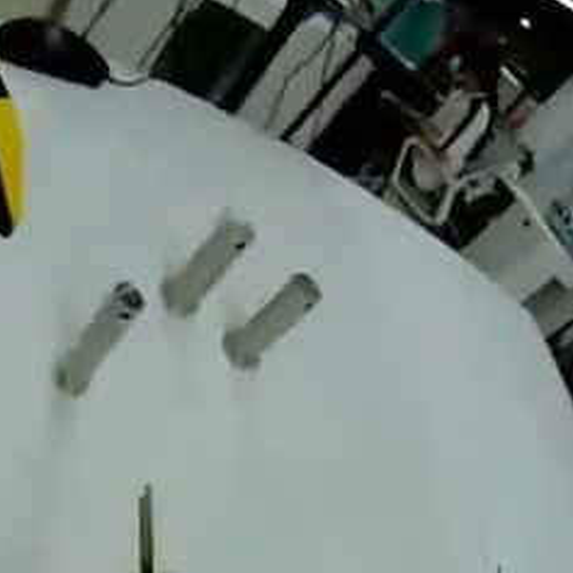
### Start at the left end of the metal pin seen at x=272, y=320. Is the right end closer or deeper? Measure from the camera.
Closer.

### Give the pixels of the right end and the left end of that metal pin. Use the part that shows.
x=314, y=282 and x=230, y=358

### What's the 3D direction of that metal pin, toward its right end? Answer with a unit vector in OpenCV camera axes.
[0.64, -0.60, -0.48]

